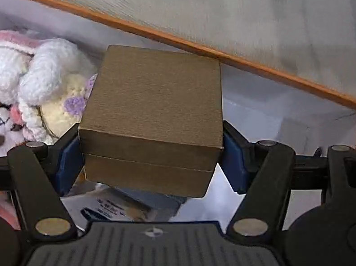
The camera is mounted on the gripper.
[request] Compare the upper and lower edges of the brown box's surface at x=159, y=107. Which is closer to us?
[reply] the lower edge
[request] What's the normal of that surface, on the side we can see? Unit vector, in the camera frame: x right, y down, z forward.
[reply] x=0.09, y=-0.62, z=-0.78
